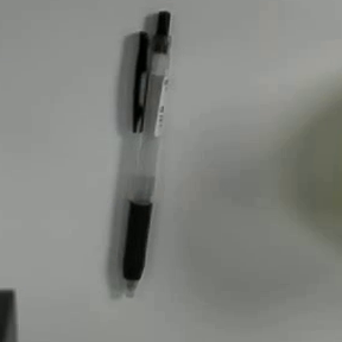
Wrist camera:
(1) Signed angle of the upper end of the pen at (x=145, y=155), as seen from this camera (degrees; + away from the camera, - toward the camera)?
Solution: -14
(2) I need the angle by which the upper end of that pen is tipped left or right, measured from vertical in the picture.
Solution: right by 5°
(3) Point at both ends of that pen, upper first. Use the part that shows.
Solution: (x=158, y=10) and (x=132, y=295)
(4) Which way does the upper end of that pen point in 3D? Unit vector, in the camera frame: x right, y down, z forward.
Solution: x=0.10, y=-0.97, z=-0.24
